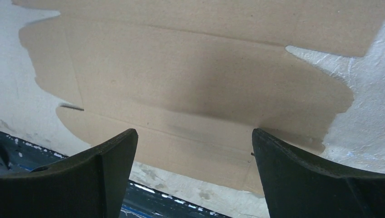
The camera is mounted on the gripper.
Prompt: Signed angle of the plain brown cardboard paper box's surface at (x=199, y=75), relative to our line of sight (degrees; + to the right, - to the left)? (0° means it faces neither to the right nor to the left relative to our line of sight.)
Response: -18

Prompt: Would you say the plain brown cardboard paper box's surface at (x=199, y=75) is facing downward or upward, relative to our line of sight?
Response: Downward

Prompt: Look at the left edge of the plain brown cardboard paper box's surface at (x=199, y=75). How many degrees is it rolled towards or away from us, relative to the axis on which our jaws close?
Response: 17° away from us

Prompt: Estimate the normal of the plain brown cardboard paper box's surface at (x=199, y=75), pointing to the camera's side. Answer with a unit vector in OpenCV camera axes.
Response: [-0.31, 0.49, -0.81]

